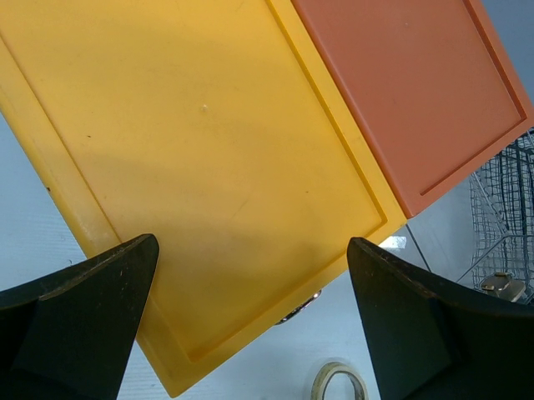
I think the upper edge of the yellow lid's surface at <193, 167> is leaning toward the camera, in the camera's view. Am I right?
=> nope
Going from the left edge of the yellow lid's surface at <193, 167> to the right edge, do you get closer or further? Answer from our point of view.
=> further
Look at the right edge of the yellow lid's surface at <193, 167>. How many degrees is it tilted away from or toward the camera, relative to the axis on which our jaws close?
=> 20° away from the camera
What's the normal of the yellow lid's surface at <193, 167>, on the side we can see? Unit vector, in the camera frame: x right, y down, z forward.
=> [0.35, -0.15, -0.92]
